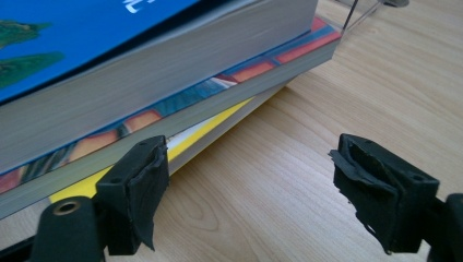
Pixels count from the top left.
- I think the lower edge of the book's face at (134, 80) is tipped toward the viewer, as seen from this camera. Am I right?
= No
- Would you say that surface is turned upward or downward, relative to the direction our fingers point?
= Down
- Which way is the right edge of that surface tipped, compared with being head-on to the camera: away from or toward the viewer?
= Away
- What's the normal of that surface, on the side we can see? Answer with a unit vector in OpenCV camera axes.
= (0.56, 0.62, -0.55)
